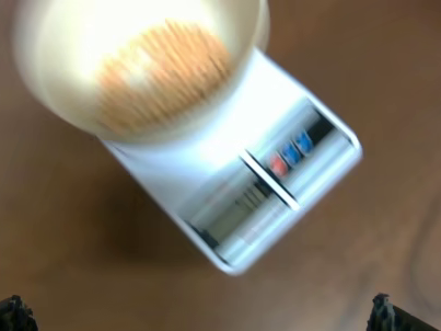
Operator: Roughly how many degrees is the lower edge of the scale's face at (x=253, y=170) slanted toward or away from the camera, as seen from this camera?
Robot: toward the camera by 16 degrees
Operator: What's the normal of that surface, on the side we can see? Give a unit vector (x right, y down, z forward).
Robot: [-0.01, -0.29, -0.96]
